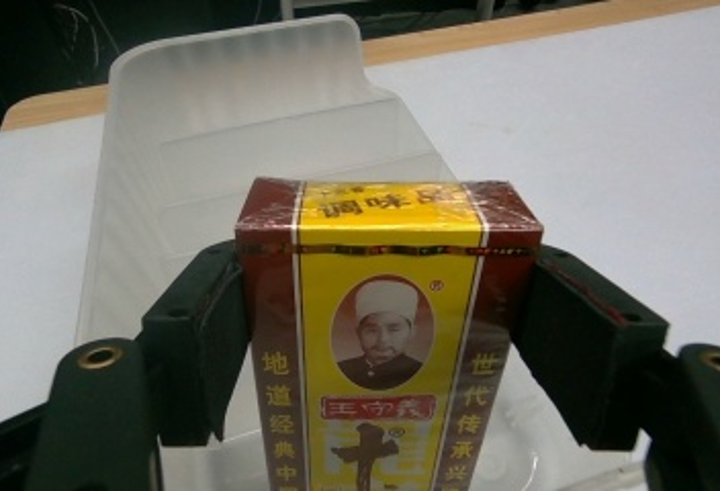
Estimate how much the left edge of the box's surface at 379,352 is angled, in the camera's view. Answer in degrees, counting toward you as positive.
6

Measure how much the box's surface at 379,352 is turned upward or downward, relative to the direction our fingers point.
Down by 9°

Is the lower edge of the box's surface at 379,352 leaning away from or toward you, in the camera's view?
Away

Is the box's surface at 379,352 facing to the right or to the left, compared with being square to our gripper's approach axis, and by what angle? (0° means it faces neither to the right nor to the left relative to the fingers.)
0°

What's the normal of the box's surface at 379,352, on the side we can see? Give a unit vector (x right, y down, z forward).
x=0.05, y=0.45, z=-0.89

